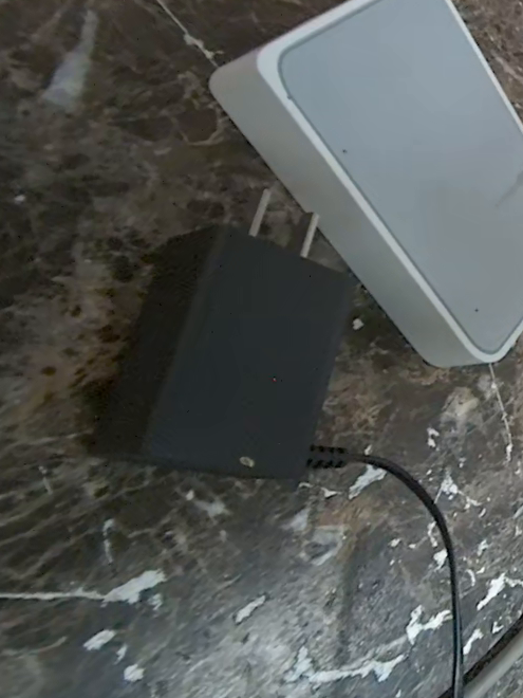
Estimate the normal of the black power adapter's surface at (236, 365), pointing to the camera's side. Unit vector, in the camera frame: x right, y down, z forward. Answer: x=0.44, y=-0.07, z=-0.90
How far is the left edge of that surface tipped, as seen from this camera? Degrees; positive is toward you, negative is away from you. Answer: 25
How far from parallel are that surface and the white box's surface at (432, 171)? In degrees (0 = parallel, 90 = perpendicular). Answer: 2°
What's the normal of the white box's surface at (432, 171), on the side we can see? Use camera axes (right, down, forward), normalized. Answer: x=0.46, y=-0.06, z=-0.89
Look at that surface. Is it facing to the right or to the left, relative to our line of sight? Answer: right
